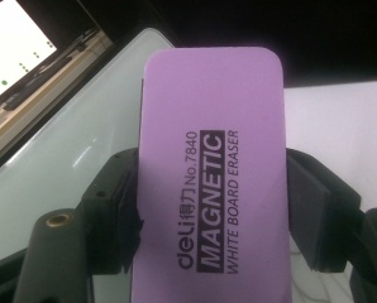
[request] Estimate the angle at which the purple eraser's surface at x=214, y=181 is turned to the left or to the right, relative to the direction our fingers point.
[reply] 3° to the left
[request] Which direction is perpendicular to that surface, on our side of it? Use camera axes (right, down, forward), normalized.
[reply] (-0.02, -0.18, -0.98)
